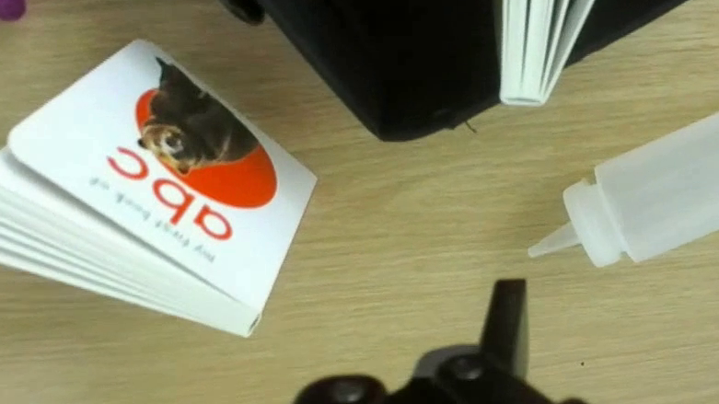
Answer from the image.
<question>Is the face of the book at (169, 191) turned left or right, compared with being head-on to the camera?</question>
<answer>right</answer>
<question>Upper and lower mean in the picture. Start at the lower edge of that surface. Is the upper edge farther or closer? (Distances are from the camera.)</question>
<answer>farther</answer>
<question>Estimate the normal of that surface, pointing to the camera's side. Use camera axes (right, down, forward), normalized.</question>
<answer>[0.67, -0.57, -0.48]</answer>
